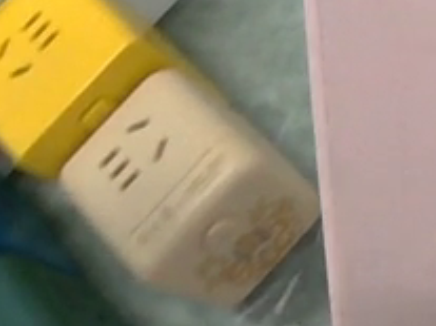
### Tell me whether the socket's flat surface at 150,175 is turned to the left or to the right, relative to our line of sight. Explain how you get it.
Normal (right, down, forward): (-0.52, -0.34, -0.79)
Result: left

